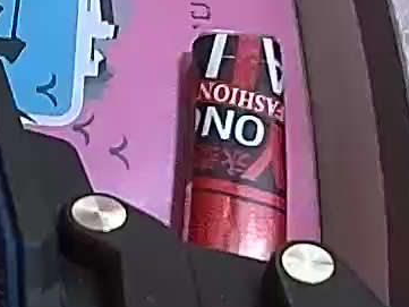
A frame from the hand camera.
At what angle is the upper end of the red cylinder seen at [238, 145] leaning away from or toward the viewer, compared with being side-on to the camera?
24 deg away
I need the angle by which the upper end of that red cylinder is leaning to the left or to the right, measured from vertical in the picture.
2 deg right
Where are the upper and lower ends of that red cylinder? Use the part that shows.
[240, 30] and [230, 260]
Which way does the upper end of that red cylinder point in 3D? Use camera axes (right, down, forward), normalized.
[0.03, -0.92, 0.39]
